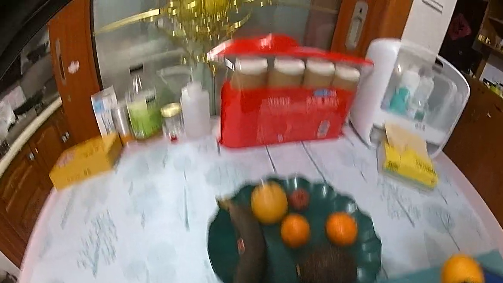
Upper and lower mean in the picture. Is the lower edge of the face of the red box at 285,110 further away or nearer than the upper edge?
further away
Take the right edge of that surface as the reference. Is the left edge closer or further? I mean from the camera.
closer
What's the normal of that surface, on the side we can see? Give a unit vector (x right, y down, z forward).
(0.29, 0.60, -0.75)
